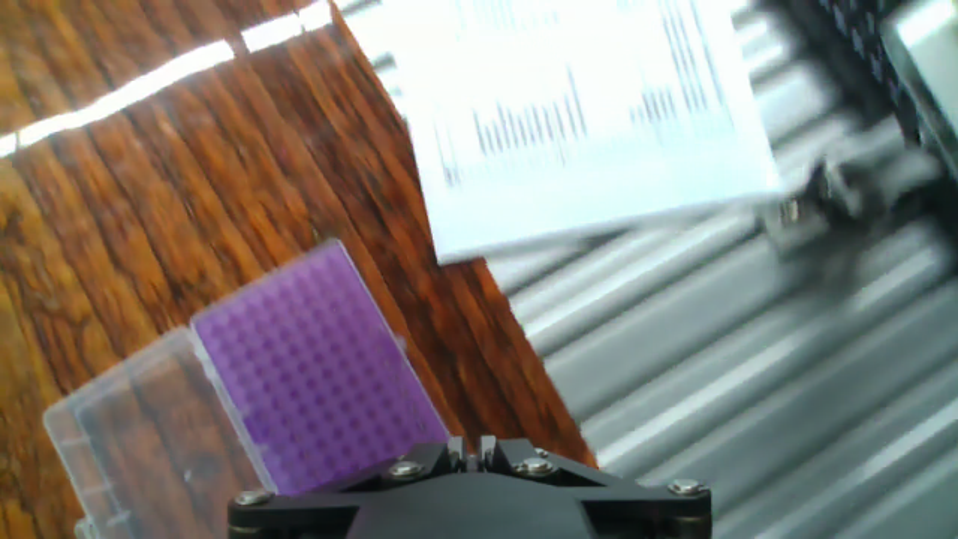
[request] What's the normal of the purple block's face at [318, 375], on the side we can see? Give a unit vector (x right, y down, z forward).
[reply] [0.06, -0.20, -0.98]
